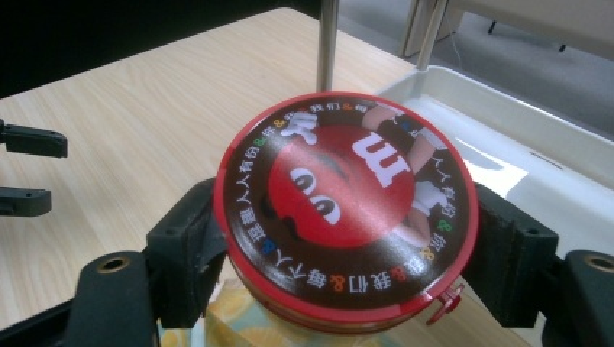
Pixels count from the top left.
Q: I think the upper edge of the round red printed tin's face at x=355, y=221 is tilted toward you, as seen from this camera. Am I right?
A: No.
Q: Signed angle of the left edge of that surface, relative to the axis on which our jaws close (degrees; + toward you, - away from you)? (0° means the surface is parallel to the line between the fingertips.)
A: 0
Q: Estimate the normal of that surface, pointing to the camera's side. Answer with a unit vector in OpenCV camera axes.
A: x=0.02, y=-0.51, z=-0.86
